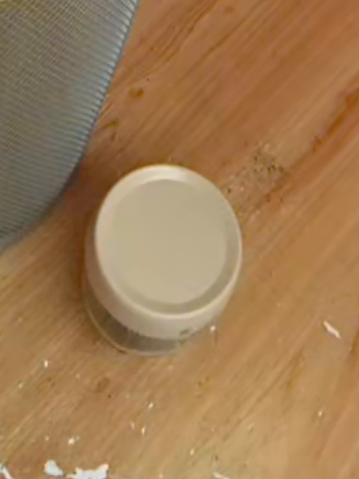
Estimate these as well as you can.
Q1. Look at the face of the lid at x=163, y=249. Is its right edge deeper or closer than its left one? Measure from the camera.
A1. deeper

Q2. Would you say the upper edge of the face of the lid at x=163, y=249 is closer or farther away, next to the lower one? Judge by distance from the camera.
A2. farther away

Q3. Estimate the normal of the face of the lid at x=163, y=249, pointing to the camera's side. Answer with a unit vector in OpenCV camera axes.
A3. x=0.21, y=-0.37, z=-0.91

